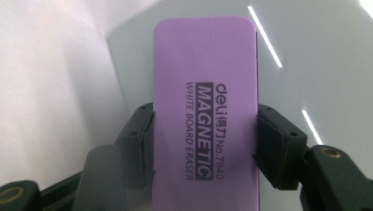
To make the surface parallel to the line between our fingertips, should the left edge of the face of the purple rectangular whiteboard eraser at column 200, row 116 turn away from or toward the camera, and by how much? Turn it 4 degrees toward the camera
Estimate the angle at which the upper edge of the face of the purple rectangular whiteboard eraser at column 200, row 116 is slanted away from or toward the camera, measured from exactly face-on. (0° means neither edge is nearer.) 0 degrees
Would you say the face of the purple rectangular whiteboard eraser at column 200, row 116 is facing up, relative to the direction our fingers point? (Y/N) Y
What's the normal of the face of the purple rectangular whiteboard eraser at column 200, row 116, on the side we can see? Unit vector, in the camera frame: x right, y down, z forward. (-0.05, -0.05, -1.00)
